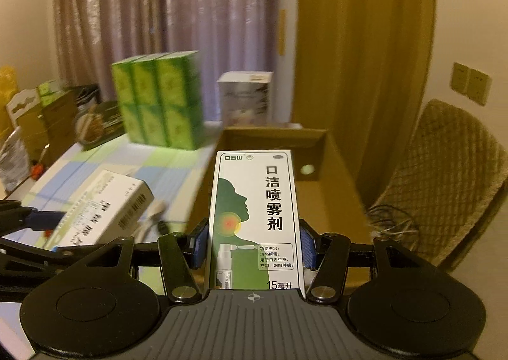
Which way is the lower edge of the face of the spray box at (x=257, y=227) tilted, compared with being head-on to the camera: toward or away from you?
Toward me

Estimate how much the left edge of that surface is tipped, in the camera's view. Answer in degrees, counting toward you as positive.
-1

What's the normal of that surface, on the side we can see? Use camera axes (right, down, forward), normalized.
[-0.03, -0.58, -0.82]

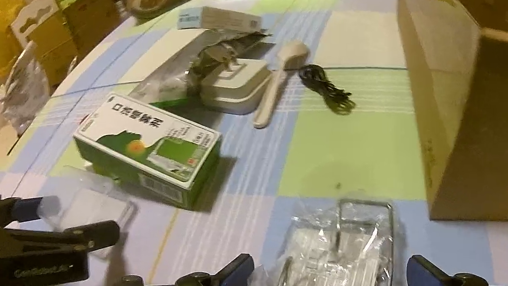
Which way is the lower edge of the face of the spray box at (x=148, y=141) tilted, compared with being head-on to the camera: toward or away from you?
Toward me

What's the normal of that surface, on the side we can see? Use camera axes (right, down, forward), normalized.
[0.14, -0.63, -0.77]

